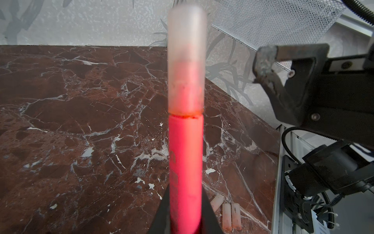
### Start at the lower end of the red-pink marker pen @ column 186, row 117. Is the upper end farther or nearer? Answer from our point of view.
nearer

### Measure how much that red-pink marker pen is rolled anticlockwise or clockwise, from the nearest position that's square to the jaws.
0°

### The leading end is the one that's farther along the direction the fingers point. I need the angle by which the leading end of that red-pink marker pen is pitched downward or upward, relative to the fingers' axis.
upward by 74°

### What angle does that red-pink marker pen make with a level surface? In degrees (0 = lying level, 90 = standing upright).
53°

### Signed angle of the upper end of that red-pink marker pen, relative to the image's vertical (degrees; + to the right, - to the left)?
0

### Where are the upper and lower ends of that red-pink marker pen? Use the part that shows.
column 185, row 4 and column 186, row 233

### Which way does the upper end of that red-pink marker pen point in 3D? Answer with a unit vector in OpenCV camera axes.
x=0.00, y=-0.98, z=-0.19

